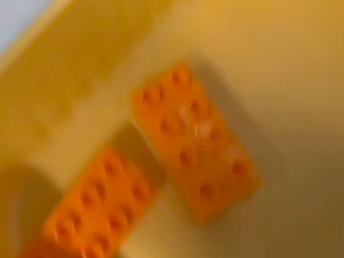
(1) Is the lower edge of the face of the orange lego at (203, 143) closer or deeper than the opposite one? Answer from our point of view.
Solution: Closer
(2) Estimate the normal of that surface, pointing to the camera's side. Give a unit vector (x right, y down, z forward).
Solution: (0.00, -0.26, -0.97)
